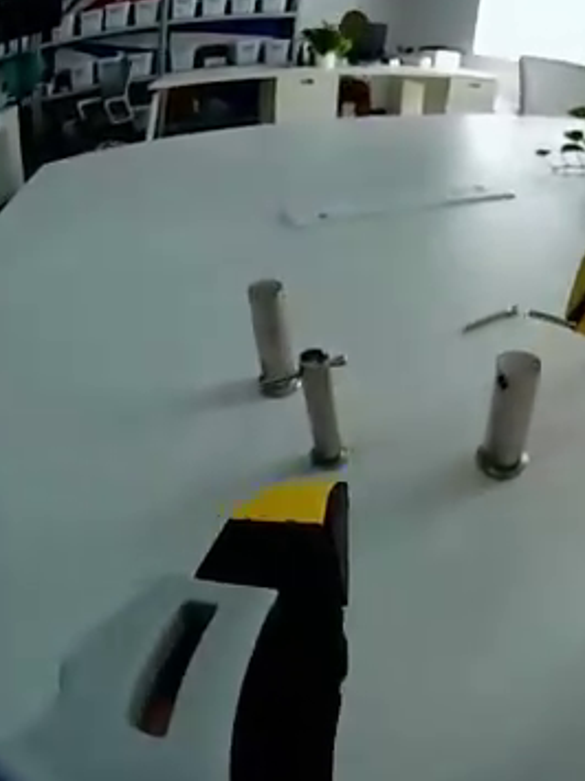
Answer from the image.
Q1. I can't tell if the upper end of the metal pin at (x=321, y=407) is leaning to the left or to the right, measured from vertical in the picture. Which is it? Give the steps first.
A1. Ends: upper (x=313, y=348); lower (x=331, y=466)
Result: left

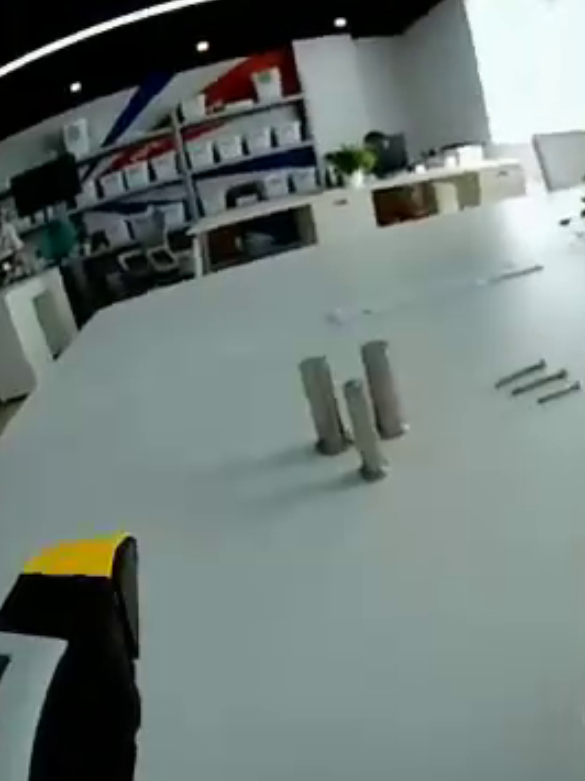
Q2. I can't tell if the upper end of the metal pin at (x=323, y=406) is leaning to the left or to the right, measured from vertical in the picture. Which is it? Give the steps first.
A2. Ends: upper (x=311, y=357); lower (x=335, y=454)
Result: left

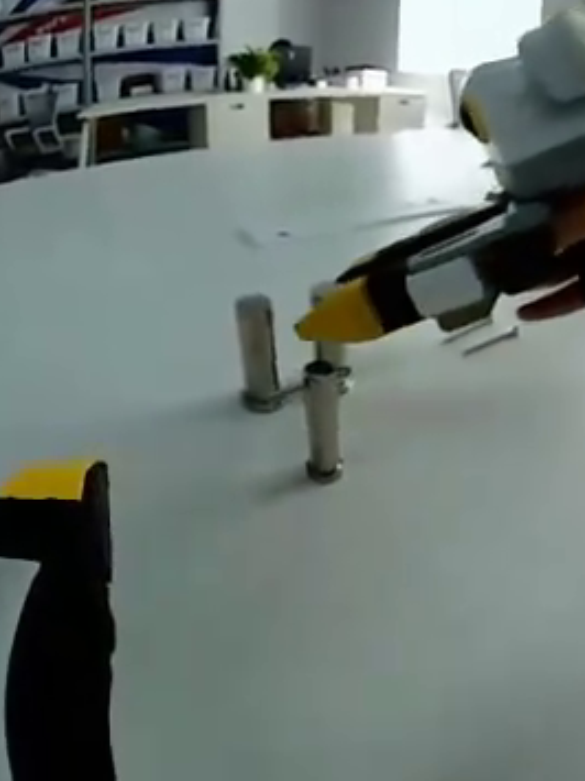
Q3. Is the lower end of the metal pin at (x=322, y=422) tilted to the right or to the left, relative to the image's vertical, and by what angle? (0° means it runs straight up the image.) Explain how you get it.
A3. Ends: lower (x=325, y=483); upper (x=320, y=361)
Result: 2° right

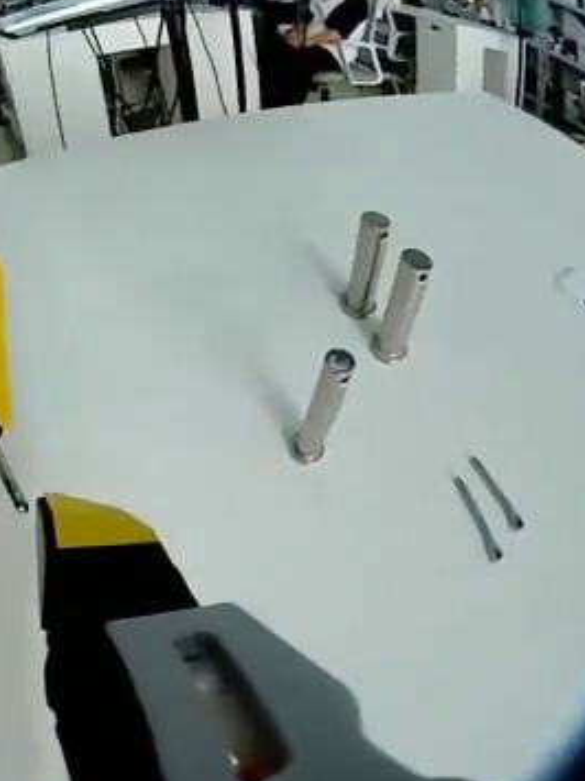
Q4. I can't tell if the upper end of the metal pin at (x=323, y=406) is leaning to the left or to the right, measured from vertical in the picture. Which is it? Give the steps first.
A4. Ends: upper (x=343, y=350); lower (x=300, y=460)
Result: right

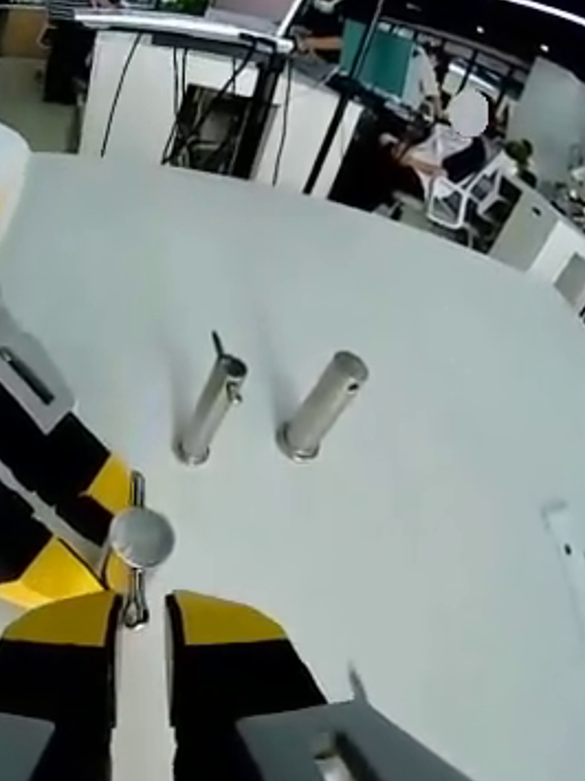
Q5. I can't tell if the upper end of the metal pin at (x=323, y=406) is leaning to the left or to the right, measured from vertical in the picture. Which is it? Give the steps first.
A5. Ends: upper (x=357, y=357); lower (x=286, y=455)
Result: right

